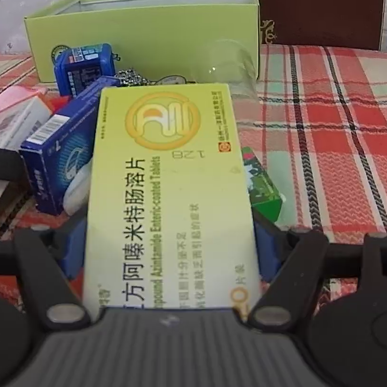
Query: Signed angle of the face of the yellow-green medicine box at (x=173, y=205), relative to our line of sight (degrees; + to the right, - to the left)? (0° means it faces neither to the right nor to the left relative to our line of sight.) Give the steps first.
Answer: Normal (right, down, forward): [0.00, -0.48, -0.88]
Result: -3
